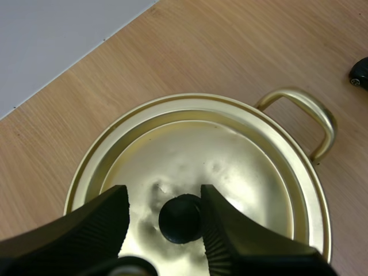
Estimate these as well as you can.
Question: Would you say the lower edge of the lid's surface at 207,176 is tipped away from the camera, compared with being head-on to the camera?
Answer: No

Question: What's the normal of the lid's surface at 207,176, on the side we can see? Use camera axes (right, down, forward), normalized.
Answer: (-0.14, -0.31, -0.94)

